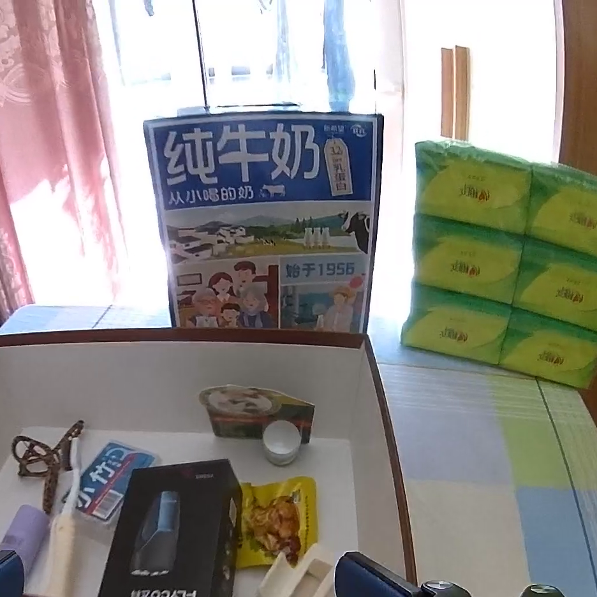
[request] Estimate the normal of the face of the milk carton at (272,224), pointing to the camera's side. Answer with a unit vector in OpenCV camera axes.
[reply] x=0.22, y=0.46, z=-0.86
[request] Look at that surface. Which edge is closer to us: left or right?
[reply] The left edge.
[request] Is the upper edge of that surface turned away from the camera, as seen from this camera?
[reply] No.
